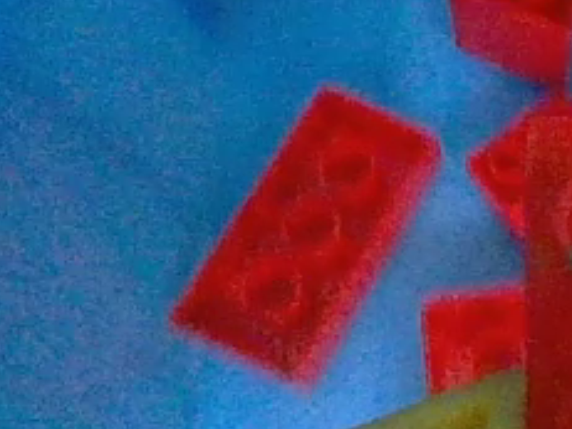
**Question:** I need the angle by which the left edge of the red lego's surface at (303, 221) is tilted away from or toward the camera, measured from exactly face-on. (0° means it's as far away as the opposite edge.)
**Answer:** away by 5°

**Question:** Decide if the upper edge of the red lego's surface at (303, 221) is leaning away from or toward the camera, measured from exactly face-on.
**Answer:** away

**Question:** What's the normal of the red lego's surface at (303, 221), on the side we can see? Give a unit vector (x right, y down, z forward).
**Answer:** x=-0.10, y=-0.19, z=-0.98

